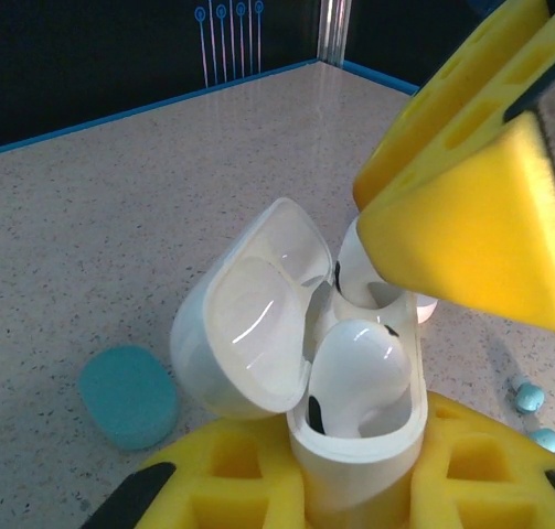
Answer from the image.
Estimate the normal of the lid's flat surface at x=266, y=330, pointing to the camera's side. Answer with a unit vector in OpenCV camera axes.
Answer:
x=0.73, y=-0.54, z=-0.43
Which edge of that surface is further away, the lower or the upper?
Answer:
upper
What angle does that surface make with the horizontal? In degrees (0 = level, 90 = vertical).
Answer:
45°
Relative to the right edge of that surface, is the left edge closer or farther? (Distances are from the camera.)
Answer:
closer
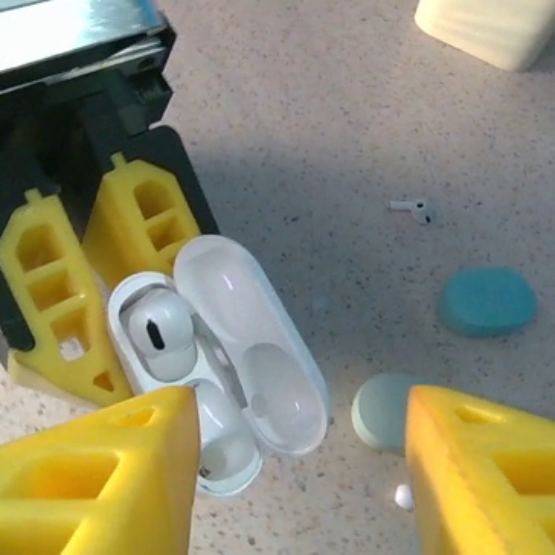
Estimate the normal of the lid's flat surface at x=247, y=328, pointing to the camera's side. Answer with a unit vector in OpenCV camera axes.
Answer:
x=-0.12, y=0.00, z=-0.99
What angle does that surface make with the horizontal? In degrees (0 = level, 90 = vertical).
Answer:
31°
